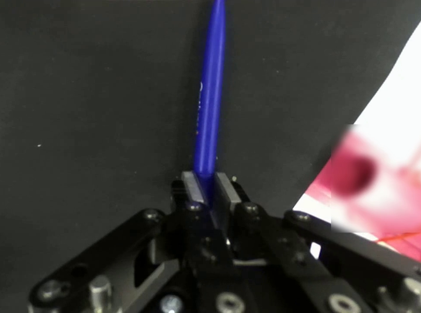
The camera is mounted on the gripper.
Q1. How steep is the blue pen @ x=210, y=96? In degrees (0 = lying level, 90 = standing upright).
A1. 3°

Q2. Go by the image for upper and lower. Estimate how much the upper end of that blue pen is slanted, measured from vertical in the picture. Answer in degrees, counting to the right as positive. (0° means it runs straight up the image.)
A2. 5

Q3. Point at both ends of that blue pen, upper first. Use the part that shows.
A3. x=219, y=0 and x=202, y=182

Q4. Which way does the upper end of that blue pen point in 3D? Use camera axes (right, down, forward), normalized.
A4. x=0.09, y=-0.98, z=-0.18

